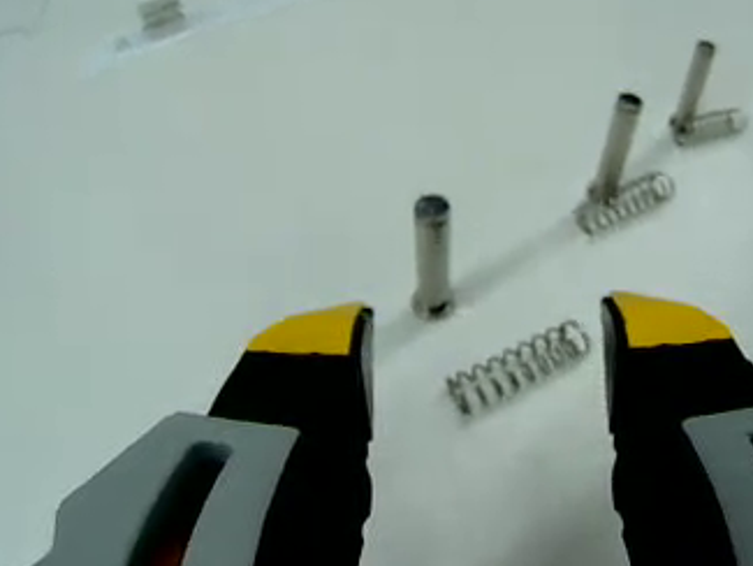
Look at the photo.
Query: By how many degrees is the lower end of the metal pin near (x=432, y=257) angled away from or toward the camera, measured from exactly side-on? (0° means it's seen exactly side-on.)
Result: Away by 53°
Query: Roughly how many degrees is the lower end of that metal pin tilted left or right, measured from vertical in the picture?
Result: Right by 1°
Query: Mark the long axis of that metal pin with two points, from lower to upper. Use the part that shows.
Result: (x=433, y=318) and (x=432, y=195)
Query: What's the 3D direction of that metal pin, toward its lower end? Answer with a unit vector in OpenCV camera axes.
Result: [0.08, 0.57, 0.82]
